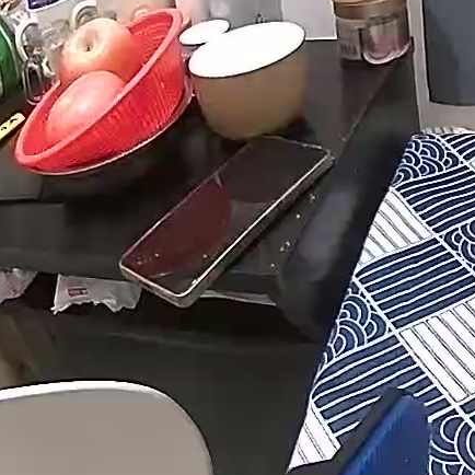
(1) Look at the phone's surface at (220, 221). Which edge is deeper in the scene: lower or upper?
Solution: Upper.
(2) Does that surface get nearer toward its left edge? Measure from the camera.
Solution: No.
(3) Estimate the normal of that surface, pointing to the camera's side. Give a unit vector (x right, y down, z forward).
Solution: (-0.34, -0.77, -0.54)
